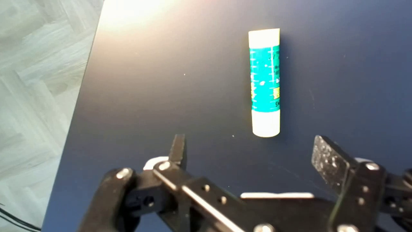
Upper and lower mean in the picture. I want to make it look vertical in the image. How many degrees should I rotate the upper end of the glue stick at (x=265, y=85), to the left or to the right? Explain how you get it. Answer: Ends: upper (x=263, y=29); lower (x=266, y=137)
Result: turn it 1° to the right
